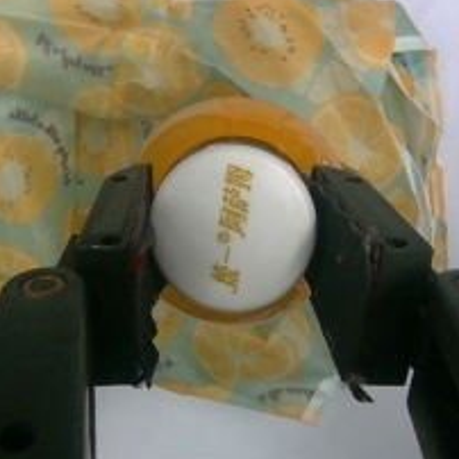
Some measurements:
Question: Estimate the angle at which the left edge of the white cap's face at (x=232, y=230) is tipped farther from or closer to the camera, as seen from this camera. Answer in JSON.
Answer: {"direction": "farther", "degrees": 2}

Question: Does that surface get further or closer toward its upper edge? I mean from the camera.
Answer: Closer.

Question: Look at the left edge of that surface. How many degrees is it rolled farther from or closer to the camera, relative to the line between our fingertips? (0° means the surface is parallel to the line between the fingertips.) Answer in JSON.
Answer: {"direction": "farther", "degrees": 7}

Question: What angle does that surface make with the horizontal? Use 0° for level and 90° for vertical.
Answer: 4°.

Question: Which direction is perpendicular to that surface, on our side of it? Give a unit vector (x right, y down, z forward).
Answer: (-0.04, 0.17, -0.98)

